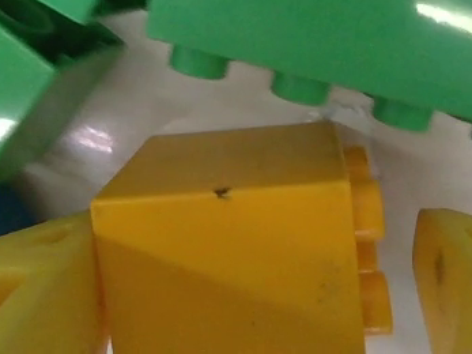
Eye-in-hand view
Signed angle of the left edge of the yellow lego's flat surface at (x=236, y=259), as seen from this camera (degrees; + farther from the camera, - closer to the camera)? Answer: 7
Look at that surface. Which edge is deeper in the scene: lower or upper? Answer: Lower
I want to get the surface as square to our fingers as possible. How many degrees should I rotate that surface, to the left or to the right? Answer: Turn it 4° right
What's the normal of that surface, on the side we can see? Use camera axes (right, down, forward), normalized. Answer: [-0.11, 0.35, -0.93]
